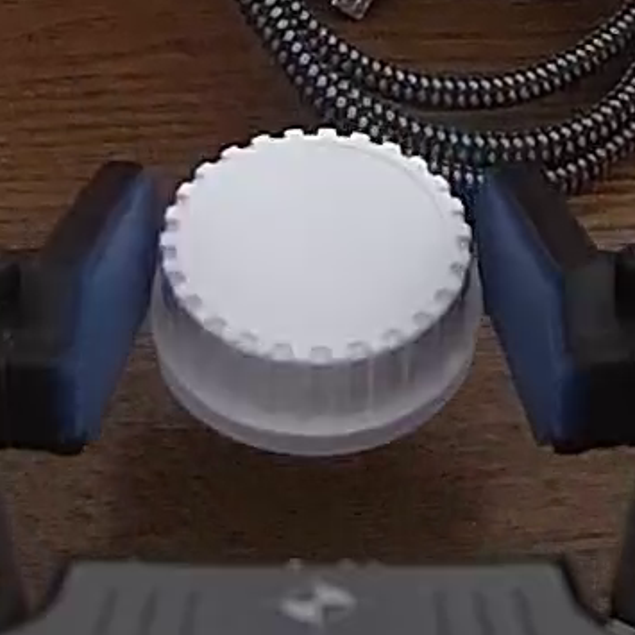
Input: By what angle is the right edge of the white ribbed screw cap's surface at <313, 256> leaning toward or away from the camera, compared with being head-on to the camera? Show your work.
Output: Normal (right, down, forward): [-0.05, -0.64, -0.77]
Result: Toward by 4 deg.
